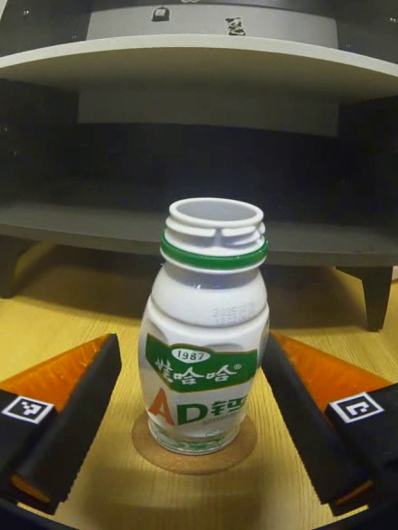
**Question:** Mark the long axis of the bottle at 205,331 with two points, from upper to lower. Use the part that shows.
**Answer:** 216,198 and 189,458

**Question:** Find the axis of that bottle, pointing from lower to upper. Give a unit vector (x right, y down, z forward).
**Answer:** [0.06, -0.94, -0.33]

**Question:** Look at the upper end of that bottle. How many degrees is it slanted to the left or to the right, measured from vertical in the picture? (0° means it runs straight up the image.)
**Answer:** To the right by 6 degrees.

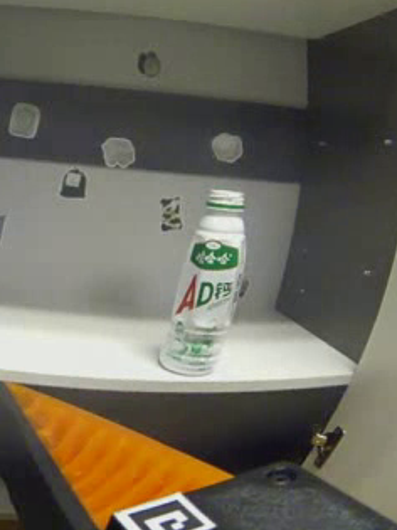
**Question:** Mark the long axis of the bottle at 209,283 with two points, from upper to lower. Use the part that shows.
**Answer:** 226,190 and 182,374

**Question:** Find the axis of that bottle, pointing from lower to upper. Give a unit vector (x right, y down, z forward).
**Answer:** [0.17, -0.97, -0.16]

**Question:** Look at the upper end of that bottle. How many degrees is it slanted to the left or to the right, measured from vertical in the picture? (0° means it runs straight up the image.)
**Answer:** To the right by 14 degrees.

